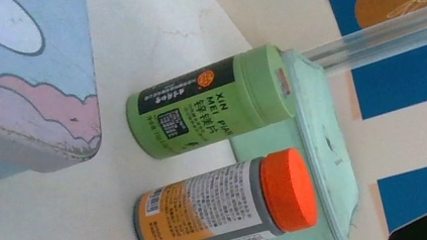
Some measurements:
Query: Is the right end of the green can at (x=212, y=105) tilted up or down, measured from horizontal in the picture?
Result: Up
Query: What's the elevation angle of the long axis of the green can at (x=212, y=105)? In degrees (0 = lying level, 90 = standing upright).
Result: 89 deg
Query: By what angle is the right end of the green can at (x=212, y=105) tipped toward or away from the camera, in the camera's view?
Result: Toward the camera by 22 deg
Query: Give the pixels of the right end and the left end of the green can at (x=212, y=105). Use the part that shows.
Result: (x=289, y=78) and (x=133, y=134)
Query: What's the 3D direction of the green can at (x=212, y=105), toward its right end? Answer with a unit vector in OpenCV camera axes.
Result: x=0.87, y=-0.33, z=-0.37
